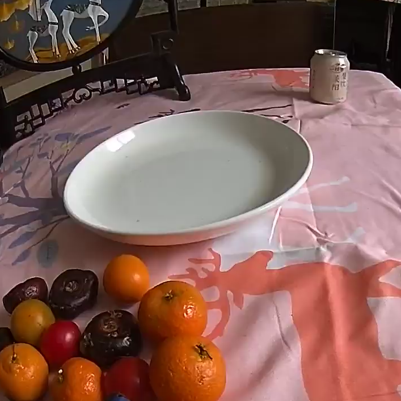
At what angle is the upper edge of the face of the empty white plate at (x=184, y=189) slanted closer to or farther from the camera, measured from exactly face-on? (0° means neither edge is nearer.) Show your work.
Normal (right, down, forward): [-0.13, -0.81, -0.57]
Result: 57° farther
